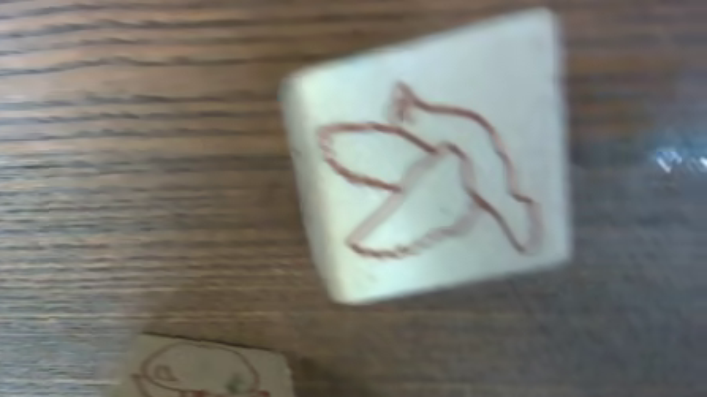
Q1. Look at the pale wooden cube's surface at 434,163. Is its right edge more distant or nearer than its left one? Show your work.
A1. Normal (right, down, forward): x=0.17, y=0.11, z=-0.98
Result: more distant

